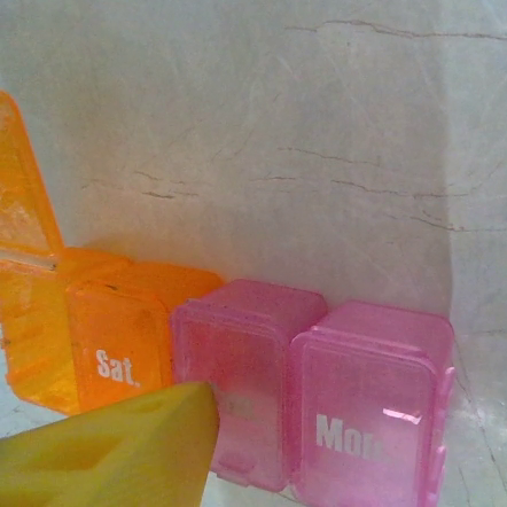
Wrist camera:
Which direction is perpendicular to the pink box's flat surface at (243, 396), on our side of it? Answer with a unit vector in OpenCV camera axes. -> (-0.52, 0.23, -0.82)
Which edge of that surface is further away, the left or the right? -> left
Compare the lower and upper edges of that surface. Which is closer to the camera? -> upper
